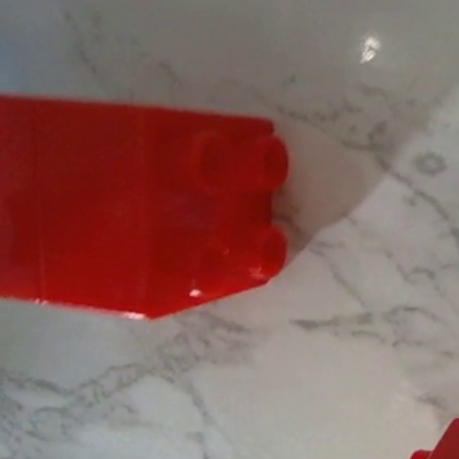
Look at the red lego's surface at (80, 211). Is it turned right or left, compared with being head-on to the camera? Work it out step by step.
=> Normal (right, down, forward): (-0.58, 0.10, -0.81)
Result: Left
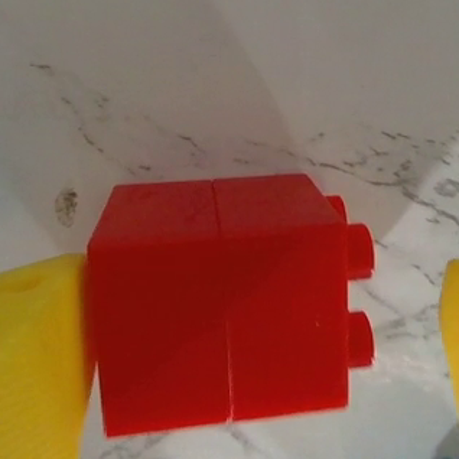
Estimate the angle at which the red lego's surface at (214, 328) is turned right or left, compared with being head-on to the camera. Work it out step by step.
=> Normal (right, down, forward): (0.06, 0.34, -0.94)
Result: Right by 3°
